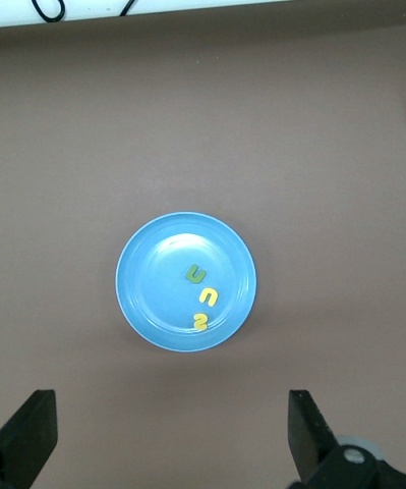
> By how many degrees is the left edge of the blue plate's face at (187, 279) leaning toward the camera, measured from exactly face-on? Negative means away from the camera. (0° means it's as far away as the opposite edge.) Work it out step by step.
Normal (right, down, forward): x=0.00, y=0.01, z=-1.00
Result: -2
